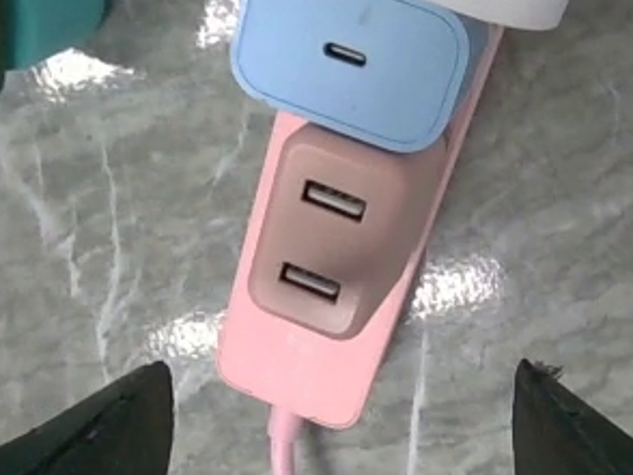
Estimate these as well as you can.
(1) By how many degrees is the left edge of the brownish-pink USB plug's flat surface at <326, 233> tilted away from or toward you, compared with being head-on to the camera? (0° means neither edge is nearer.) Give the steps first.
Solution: Normal (right, down, forward): (-0.32, 0.32, -0.89)
Result: away by 19 degrees
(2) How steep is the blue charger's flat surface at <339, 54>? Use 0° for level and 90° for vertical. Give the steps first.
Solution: Normal (right, down, forward): (-0.34, 0.31, -0.89)
Up: (-0.30, 0.34, -0.89)
Result: 2 degrees
